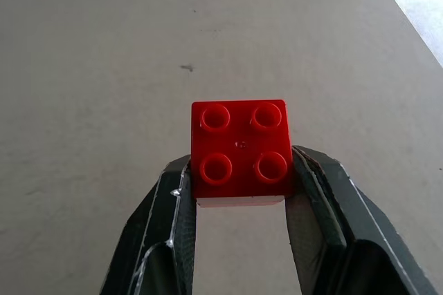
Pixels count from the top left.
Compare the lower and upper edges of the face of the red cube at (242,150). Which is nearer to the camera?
Lower.
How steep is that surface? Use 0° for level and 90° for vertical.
11 degrees.
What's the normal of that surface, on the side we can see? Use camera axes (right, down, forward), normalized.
[-0.07, -0.23, -0.97]
